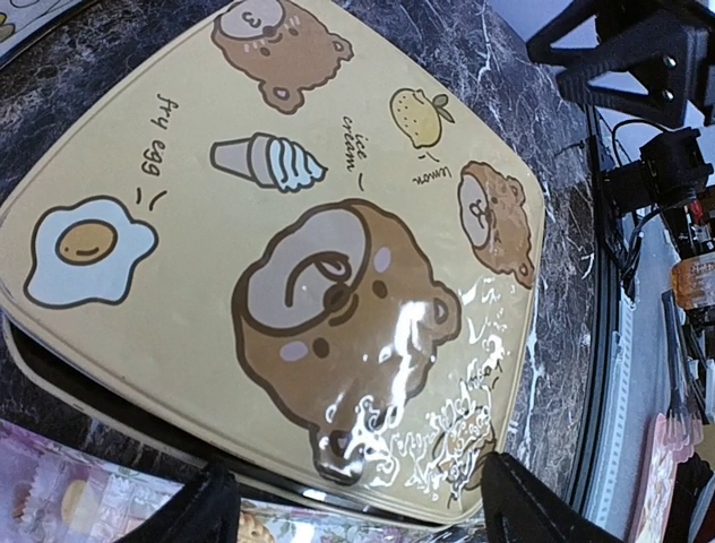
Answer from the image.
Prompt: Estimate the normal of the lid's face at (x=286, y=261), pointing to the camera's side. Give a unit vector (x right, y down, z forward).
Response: [0.55, -0.25, -0.80]

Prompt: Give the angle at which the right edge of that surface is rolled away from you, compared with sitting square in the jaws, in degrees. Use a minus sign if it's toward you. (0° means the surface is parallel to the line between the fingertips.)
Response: 34

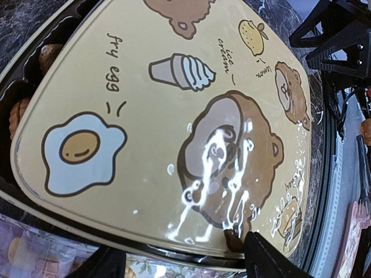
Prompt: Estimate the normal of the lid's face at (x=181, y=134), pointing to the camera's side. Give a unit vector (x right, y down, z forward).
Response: [0.49, -0.15, -0.86]

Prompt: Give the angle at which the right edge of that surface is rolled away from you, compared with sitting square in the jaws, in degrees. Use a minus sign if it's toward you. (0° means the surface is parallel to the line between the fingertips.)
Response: 29

